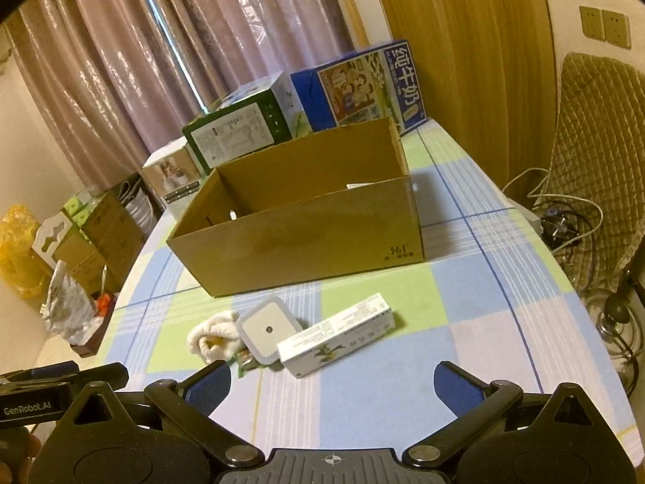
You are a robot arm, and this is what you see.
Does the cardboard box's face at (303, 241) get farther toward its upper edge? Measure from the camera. no
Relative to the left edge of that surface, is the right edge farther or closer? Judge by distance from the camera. closer
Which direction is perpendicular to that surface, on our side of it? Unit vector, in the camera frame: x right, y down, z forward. [-0.07, 0.67, -0.74]
